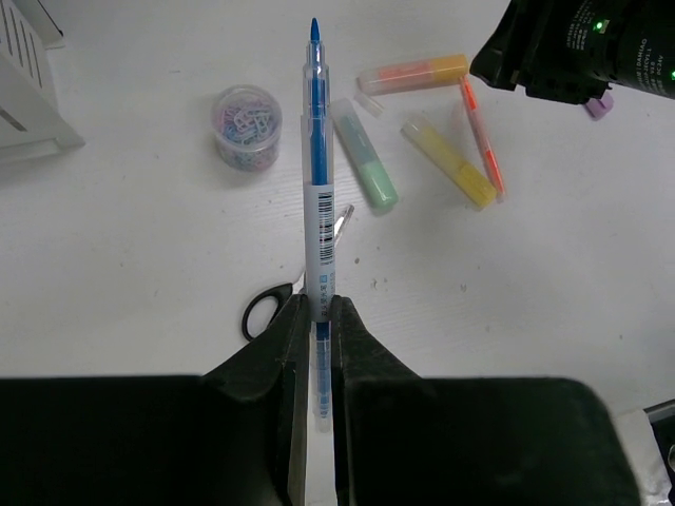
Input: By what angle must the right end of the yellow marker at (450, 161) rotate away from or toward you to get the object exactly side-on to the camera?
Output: Turn it away from me by 2 degrees
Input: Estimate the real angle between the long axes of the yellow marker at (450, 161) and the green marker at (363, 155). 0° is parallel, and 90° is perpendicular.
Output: 19 degrees
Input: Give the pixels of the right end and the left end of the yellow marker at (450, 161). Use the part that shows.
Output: (491, 202) and (408, 120)
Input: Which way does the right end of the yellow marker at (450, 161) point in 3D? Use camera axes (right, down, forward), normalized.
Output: (0.70, 0.71, -0.07)
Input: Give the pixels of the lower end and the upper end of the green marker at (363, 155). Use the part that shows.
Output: (389, 207) and (335, 100)
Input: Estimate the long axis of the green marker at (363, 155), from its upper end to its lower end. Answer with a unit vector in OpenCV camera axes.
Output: (0.42, 0.89, -0.16)
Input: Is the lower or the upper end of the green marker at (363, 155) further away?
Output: The upper end
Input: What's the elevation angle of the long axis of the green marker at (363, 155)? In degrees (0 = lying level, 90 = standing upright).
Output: 3 degrees
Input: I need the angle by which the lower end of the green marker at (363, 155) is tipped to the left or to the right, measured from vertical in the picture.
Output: To the right by 27 degrees
